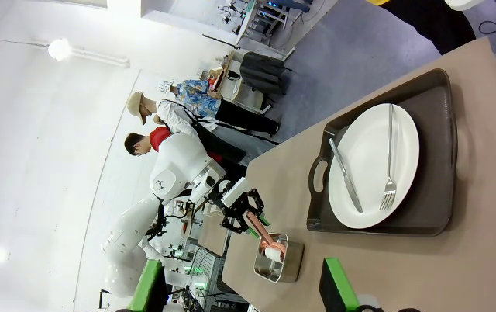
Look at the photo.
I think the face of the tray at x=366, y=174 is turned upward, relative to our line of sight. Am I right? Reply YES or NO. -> YES
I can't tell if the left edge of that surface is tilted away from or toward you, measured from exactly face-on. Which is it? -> Away.
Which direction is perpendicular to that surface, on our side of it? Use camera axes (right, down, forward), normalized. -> x=-0.88, y=-0.33, z=-0.35
